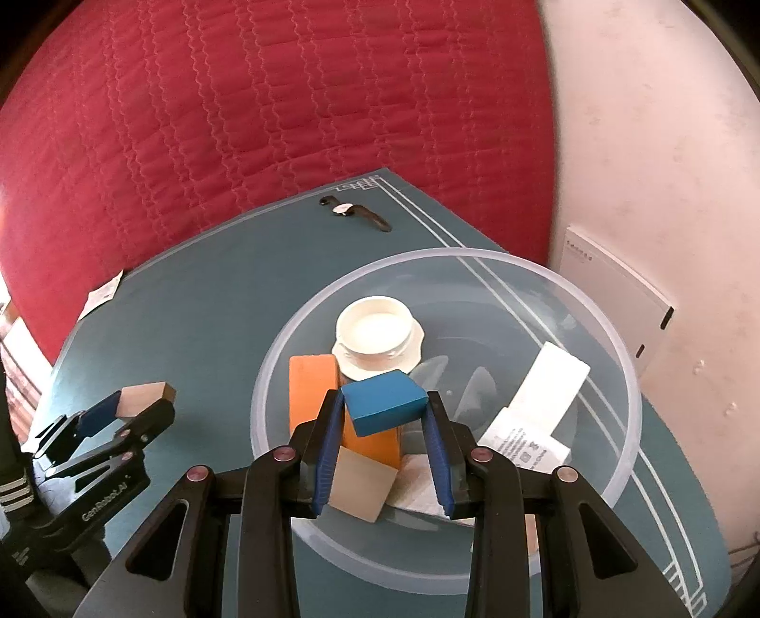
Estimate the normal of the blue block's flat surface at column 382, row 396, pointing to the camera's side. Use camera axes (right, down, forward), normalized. (-0.14, -0.91, -0.39)
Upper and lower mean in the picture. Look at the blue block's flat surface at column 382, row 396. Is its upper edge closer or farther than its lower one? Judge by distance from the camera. Farther.
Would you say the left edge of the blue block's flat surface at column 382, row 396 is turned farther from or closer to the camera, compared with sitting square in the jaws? Farther.
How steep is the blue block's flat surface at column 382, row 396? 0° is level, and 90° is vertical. 19°.
